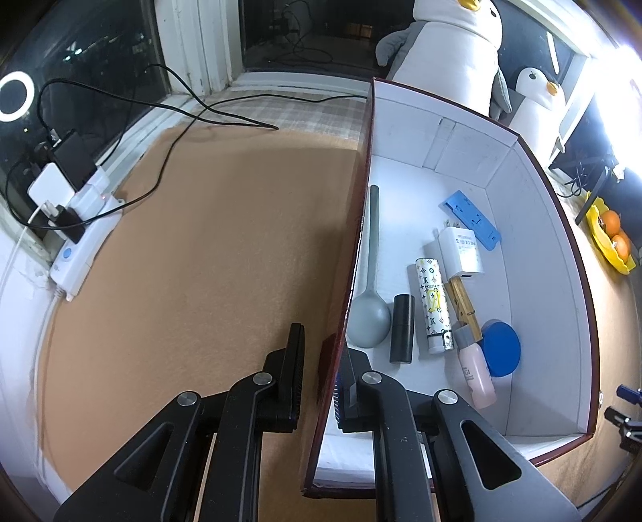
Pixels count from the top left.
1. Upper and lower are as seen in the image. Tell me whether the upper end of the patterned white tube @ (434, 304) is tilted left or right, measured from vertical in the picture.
left
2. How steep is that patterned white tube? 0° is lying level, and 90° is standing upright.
0°
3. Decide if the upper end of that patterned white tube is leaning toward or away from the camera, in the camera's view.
away
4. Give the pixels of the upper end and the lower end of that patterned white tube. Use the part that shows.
(424, 256) and (442, 353)
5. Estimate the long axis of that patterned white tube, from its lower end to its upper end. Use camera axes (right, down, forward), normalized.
[-0.03, -0.88, 0.48]
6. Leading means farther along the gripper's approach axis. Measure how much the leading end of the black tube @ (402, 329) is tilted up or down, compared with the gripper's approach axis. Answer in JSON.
{"direction": "up", "degrees": 49}
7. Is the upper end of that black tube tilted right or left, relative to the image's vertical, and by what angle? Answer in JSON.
{"direction": "right", "degrees": 3}
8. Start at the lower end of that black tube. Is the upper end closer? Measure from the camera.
no
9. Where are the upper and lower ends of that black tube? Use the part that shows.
(403, 294) and (400, 363)
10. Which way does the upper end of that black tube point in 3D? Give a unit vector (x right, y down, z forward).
[0.14, -0.88, 0.45]
